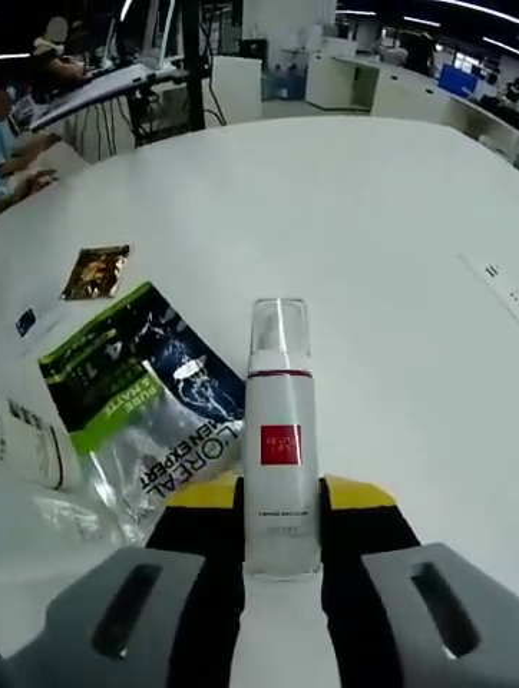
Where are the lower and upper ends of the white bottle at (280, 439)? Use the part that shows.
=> (284, 578) and (277, 298)
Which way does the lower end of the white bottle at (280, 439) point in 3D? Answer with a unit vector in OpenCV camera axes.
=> [-0.02, 0.83, -0.55]
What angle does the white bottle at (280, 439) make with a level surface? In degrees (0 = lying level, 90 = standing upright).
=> 2°.
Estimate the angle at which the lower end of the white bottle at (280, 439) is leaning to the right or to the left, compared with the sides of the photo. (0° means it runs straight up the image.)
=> 1° right.
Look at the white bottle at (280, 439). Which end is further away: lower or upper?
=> Upper.
